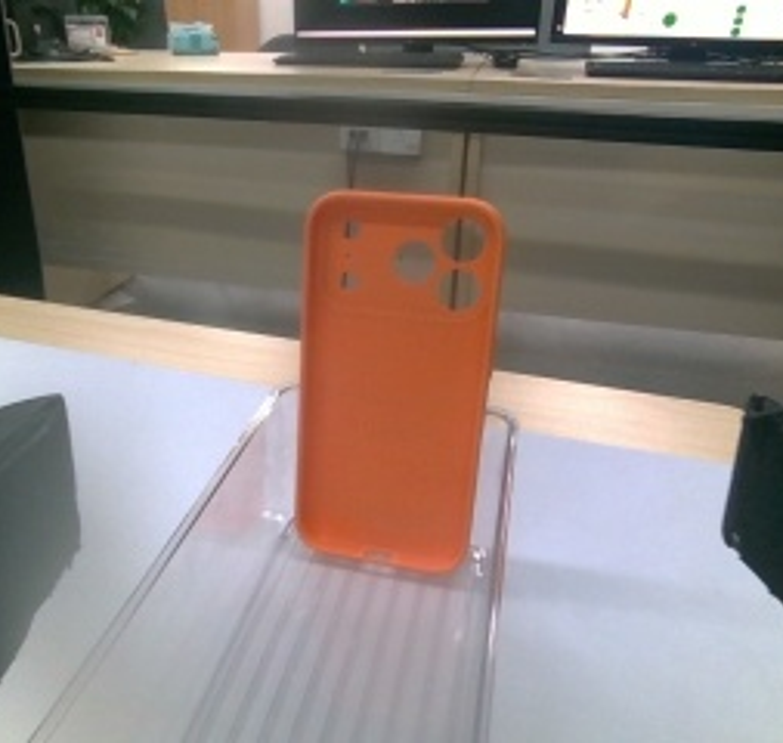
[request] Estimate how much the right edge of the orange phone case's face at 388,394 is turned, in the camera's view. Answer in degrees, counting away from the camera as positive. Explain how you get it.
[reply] Normal (right, down, forward): x=-0.15, y=0.27, z=-0.95
Result: -10
